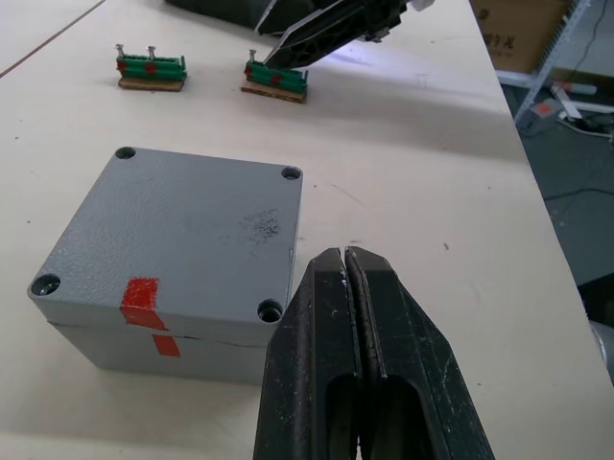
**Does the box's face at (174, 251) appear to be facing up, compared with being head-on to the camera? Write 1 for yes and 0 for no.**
1

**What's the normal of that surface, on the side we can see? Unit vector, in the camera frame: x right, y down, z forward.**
x=0.11, y=-0.64, z=-0.76

